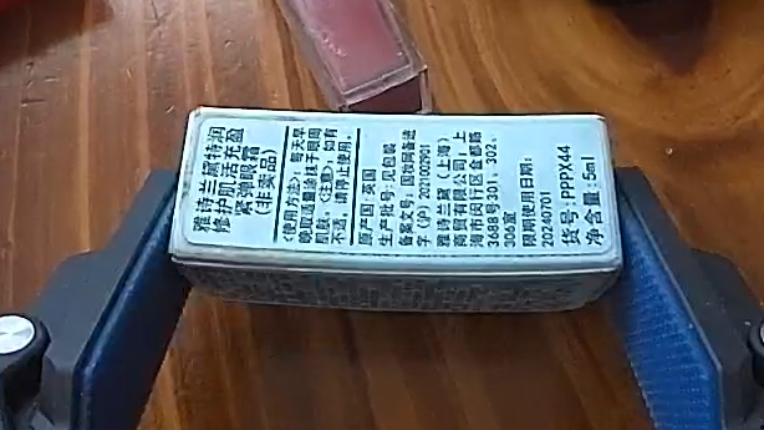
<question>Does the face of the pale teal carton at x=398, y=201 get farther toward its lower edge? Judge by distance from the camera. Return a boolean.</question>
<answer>false</answer>
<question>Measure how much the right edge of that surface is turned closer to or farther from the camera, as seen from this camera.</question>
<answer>0°</answer>
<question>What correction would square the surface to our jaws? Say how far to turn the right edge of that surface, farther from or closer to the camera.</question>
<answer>turn it 1° farther from the camera</answer>
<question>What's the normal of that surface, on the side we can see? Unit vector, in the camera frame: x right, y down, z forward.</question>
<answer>(-0.02, -0.36, -0.93)</answer>
